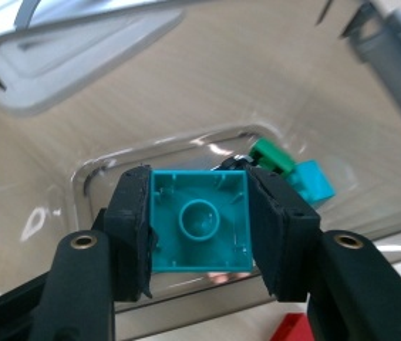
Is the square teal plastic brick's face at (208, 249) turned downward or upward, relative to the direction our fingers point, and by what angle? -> 34° up
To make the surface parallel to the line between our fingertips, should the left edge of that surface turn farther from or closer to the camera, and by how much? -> turn it 2° closer to the camera
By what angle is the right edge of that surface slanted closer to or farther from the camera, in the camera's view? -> 5° farther
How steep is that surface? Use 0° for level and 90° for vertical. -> 8°
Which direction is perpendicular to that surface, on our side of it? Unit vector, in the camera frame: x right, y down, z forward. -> [0.06, -0.29, -0.96]
